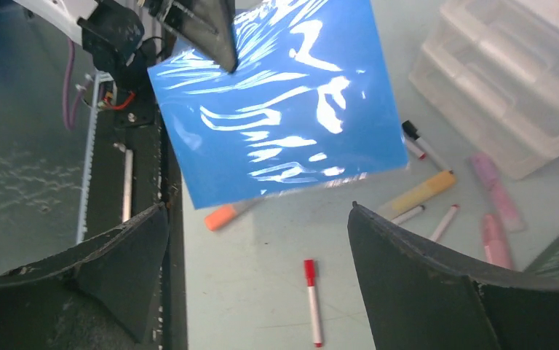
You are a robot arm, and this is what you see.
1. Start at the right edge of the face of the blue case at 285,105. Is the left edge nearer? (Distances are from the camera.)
No.
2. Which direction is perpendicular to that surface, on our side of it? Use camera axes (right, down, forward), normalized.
[-0.32, 0.19, -0.93]
